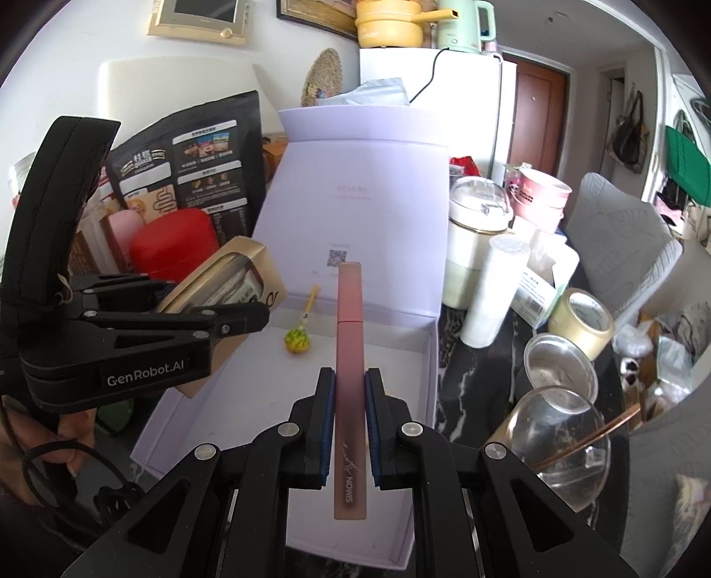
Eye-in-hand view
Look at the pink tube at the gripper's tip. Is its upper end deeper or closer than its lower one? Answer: Deeper
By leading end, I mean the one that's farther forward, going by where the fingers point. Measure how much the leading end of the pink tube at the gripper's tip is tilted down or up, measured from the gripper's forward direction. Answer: 40° up
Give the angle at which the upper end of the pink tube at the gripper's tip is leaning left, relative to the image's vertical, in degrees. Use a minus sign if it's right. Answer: 0
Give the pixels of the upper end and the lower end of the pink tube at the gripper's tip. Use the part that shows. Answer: x=350, y=262 and x=350, y=520
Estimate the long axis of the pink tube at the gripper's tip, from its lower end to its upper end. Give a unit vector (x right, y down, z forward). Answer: [-0.01, -0.79, 0.62]
